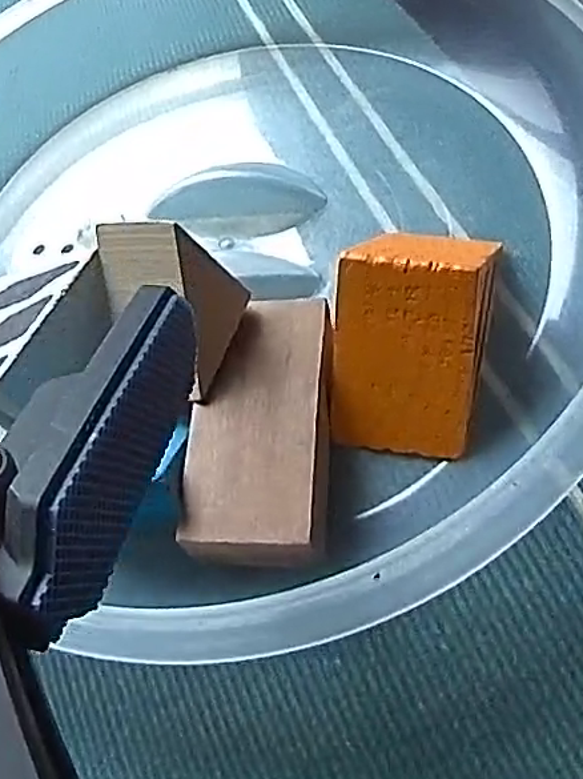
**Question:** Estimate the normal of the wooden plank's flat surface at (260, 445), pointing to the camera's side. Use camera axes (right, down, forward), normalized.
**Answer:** x=-0.27, y=-0.45, z=-0.85

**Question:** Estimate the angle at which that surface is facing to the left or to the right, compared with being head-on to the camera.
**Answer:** 19 degrees to the left

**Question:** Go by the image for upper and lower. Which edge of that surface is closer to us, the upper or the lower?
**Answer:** the lower edge

